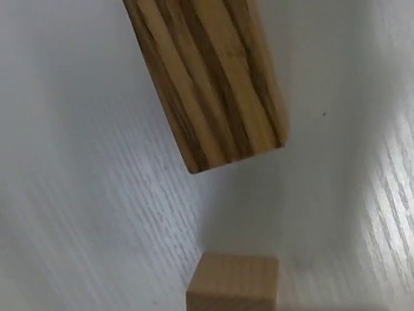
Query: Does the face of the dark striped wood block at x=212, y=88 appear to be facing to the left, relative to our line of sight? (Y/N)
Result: Y
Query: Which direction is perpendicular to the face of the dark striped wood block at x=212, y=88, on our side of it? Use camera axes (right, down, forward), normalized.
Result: [-0.15, 0.25, -0.96]
